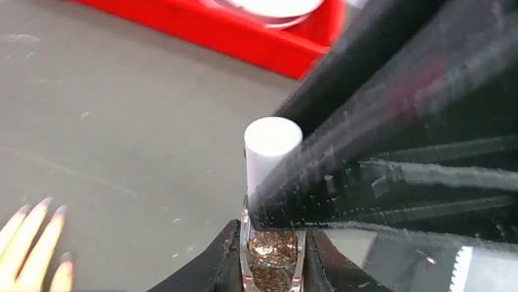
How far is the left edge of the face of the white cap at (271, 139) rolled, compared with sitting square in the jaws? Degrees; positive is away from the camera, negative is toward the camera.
-2
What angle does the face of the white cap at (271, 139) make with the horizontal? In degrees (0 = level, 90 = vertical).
18 degrees.
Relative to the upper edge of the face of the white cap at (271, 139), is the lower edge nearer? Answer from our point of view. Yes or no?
Yes.
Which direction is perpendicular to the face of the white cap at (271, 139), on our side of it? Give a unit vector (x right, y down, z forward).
(-0.01, -0.66, -0.75)
